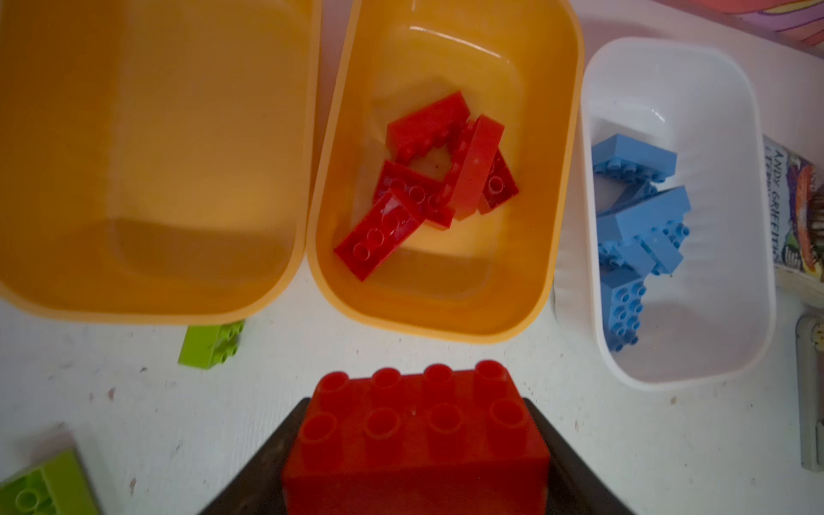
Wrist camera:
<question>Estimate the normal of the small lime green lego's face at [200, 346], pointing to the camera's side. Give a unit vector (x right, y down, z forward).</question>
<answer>[0.15, 0.00, -0.99]</answer>
